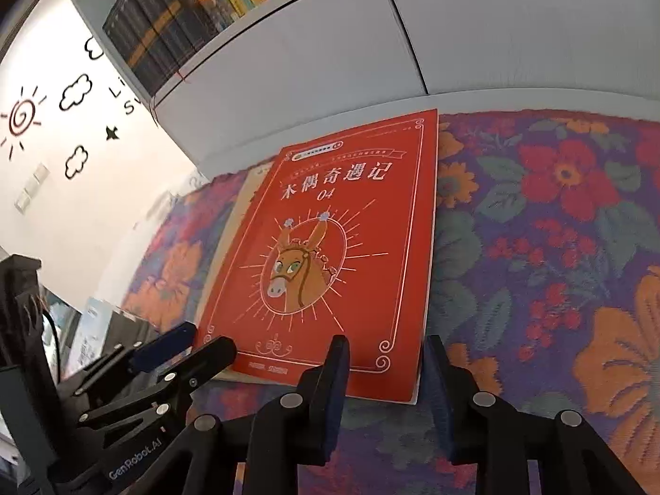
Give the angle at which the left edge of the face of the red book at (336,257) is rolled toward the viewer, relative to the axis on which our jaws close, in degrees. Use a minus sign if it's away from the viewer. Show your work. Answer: Normal (right, down, forward): [-0.48, -0.54, -0.69]
Line between the fingertips: [0.99, 0.00, -0.17]
Result: -21
